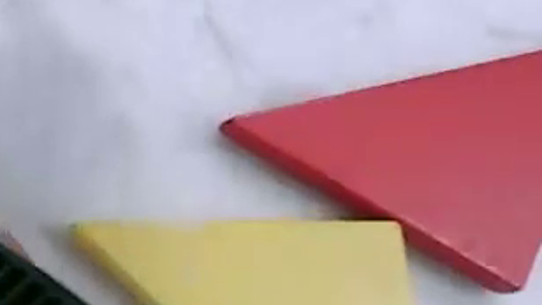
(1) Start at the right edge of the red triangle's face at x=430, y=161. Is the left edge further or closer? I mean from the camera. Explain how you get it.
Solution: Normal (right, down, forward): [0.35, -0.25, -0.90]
Result: Closer.
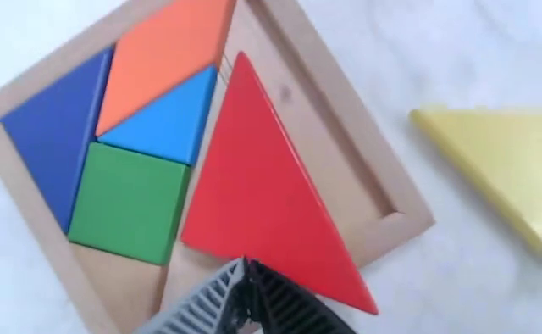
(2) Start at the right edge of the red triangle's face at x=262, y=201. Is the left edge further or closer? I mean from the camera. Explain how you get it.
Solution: Normal (right, down, forward): [-0.18, -0.11, -0.98]
Result: Further.
